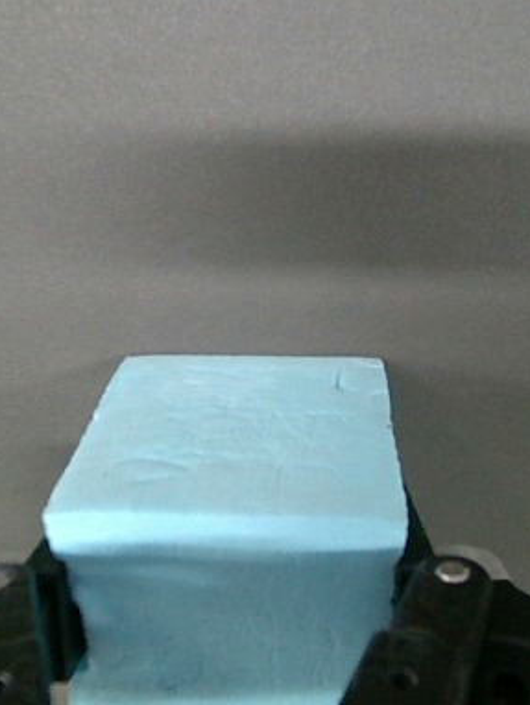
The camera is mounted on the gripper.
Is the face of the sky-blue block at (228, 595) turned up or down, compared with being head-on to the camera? down
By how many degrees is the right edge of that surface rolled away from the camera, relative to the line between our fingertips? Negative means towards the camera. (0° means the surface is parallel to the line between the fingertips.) -2
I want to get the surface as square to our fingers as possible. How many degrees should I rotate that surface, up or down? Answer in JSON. {"turn": "up", "degrees": 15}
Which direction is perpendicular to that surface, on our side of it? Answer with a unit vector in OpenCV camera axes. (-0.07, 0.44, -0.89)
